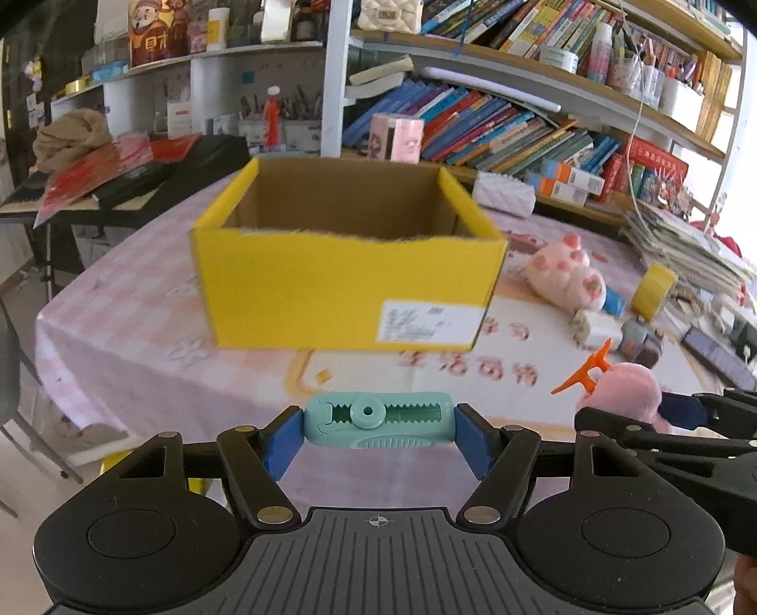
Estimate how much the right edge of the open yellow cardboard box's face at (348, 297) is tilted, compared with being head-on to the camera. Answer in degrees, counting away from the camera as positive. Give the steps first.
Normal (right, down, forward): [0.09, 0.62, -0.78]
Result: 2
